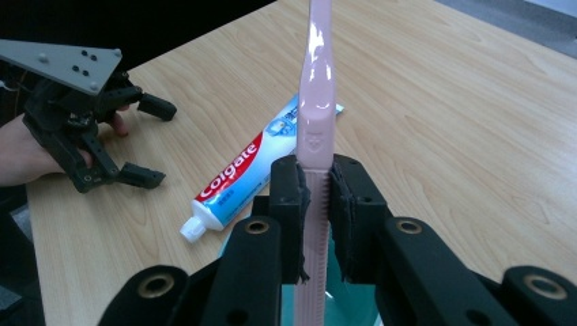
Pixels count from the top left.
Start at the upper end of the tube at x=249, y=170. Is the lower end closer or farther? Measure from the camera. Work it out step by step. Ends: lower x=188, y=240; upper x=307, y=103
Axis, upper to lower (right, down, forward): (-0.54, 0.69, -0.48)
Result: closer
